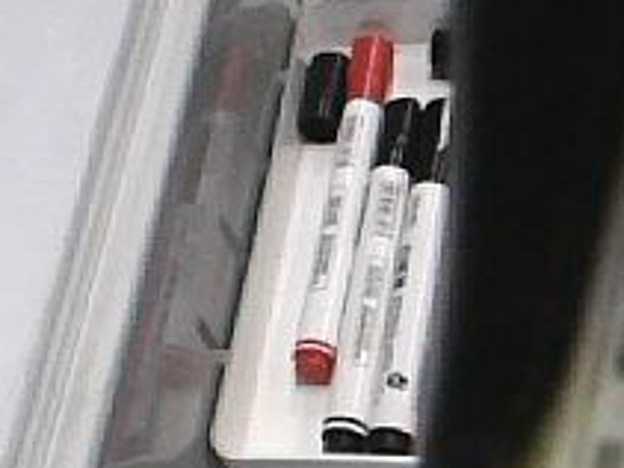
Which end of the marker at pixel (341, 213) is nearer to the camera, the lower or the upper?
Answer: lower
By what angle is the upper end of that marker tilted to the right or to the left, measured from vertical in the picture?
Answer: right by 12 deg
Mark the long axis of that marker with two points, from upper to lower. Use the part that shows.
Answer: (379, 33) and (305, 383)
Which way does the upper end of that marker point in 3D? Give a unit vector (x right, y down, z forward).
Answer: (0.18, -0.77, 0.61)
